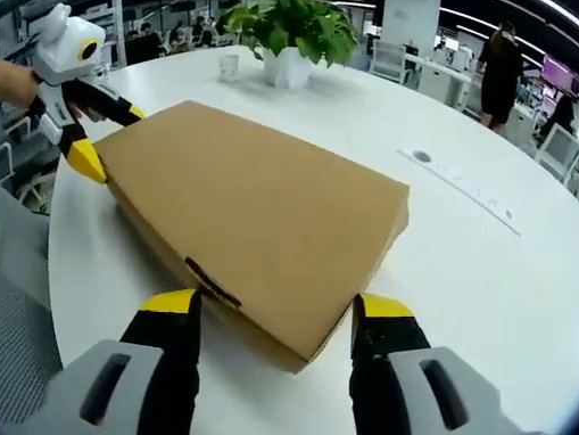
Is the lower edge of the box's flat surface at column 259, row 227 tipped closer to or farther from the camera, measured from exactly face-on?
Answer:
Closer.
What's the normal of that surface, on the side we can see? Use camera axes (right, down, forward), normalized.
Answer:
x=0.04, y=-0.68, z=-0.73
